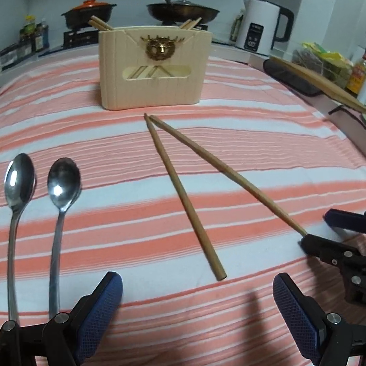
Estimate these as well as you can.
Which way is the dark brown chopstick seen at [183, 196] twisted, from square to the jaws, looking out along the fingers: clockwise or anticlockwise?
anticlockwise
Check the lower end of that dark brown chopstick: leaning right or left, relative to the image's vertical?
right
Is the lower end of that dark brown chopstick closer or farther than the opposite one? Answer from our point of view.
closer
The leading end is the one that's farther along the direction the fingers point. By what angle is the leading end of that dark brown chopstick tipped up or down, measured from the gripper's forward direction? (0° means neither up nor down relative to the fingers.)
up by 42 deg
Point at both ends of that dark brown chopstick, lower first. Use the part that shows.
[223, 279] and [144, 113]
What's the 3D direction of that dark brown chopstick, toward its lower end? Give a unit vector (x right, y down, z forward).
x=0.35, y=0.69, z=-0.64
